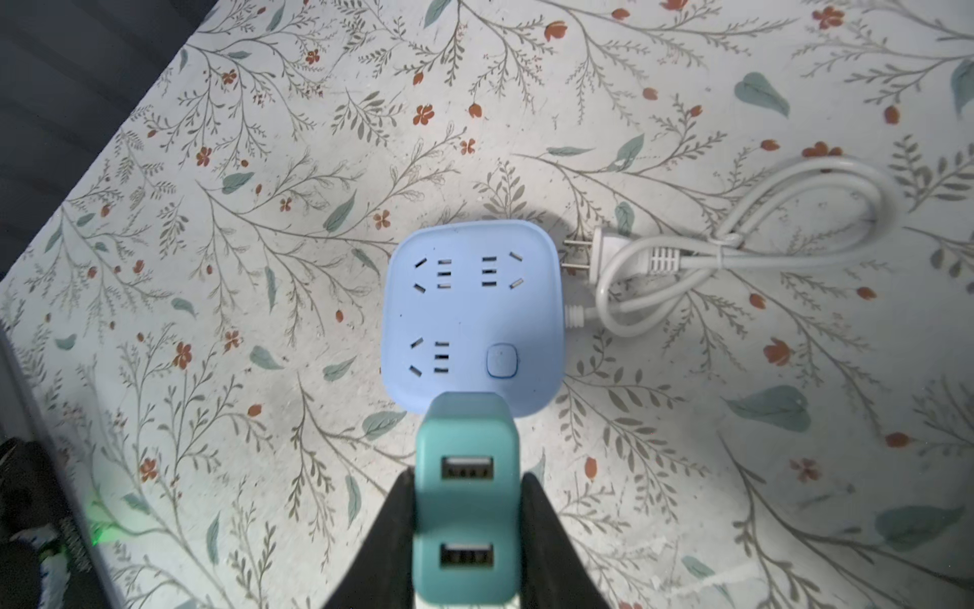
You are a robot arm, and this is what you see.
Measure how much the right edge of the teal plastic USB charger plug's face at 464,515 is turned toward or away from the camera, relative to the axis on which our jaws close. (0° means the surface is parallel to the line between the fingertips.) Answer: toward the camera by 2 degrees
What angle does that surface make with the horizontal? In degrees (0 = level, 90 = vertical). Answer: 14 degrees
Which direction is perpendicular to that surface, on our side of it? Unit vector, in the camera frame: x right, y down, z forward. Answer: (0.02, -0.10, -0.99)
